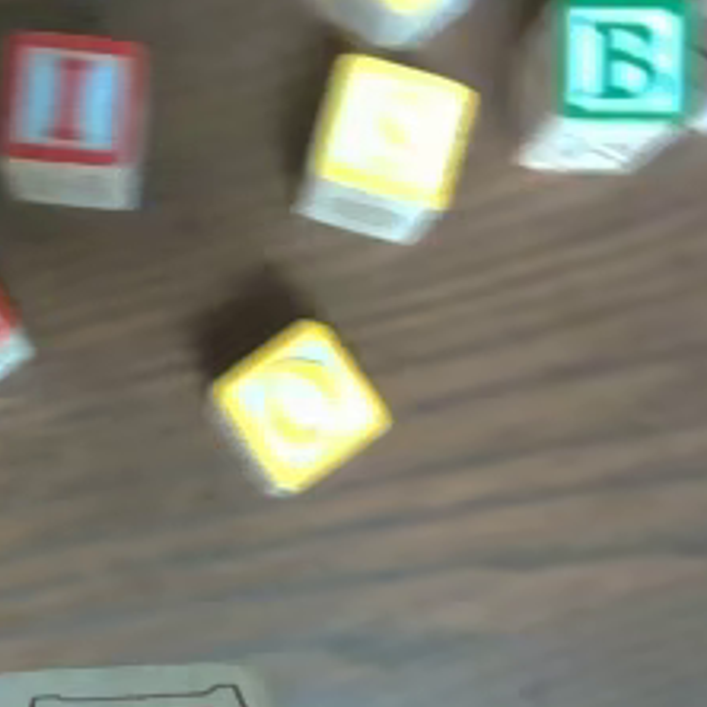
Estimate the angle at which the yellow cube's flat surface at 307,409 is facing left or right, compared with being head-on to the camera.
8° right.

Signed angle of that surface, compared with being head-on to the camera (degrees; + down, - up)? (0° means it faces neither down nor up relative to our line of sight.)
-6

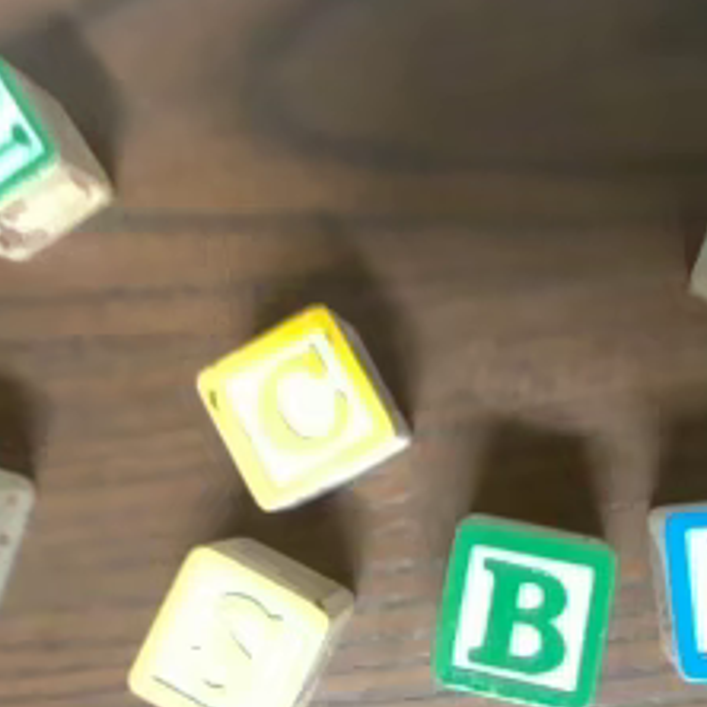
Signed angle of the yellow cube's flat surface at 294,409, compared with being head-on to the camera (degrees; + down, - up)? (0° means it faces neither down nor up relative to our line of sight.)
-4

